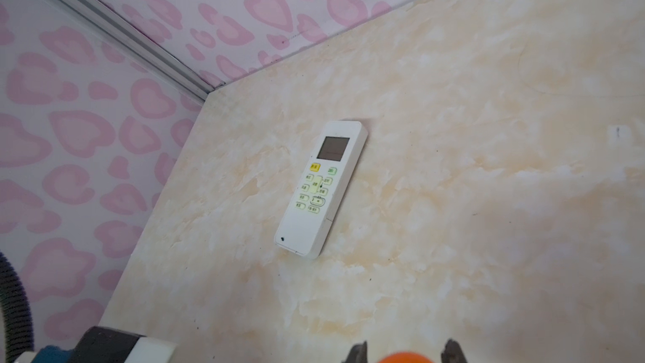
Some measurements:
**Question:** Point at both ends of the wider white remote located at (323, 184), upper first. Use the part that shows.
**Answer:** (351, 117) and (294, 253)

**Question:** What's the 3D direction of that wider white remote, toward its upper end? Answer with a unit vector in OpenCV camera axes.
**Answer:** [0.40, -0.89, 0.22]

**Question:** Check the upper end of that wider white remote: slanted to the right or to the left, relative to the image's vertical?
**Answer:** To the right.

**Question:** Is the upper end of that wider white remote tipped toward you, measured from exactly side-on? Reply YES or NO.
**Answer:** NO

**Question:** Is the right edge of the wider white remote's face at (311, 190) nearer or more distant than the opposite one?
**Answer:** Nearer.

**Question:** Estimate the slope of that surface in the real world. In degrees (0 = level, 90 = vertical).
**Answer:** 1 degree.

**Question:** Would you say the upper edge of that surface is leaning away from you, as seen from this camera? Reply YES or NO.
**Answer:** YES

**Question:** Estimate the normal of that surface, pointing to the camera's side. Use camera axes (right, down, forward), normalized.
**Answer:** [-0.65, -0.44, -0.62]

